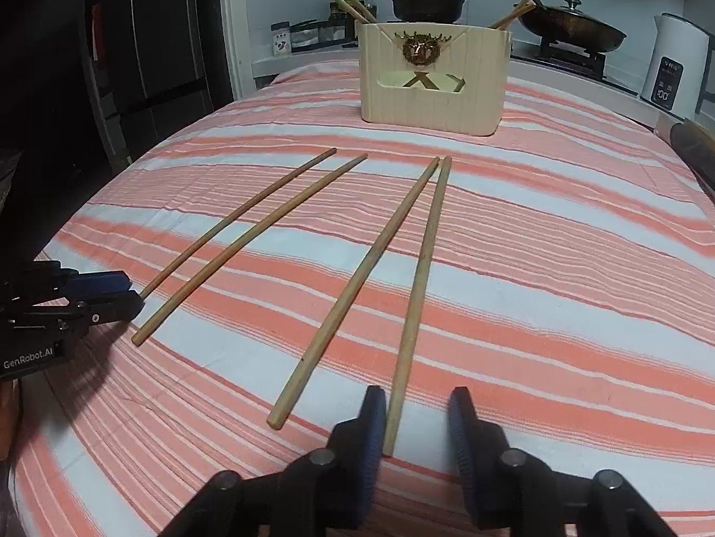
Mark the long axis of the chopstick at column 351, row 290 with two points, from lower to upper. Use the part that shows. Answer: column 272, row 428 and column 439, row 158
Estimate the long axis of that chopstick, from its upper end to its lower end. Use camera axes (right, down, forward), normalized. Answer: x=-0.42, y=0.65, z=-0.63
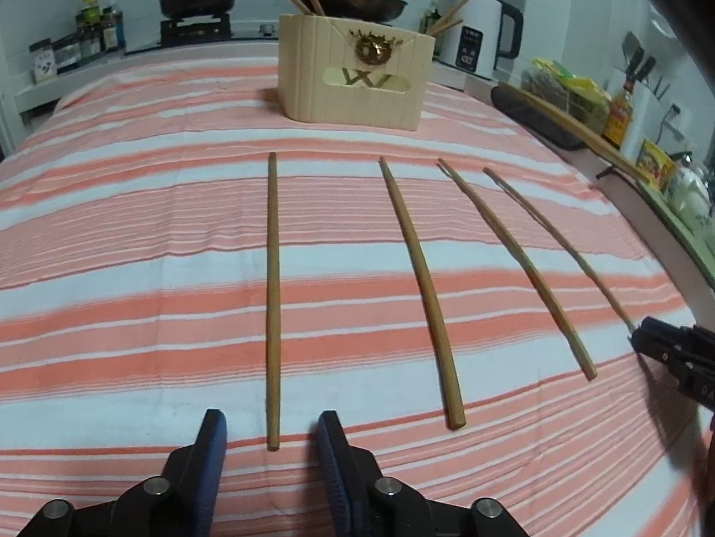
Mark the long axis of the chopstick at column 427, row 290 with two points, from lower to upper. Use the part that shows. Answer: column 457, row 429 and column 379, row 157
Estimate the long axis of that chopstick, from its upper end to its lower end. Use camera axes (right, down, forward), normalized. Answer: x=0.08, y=0.68, z=-0.73
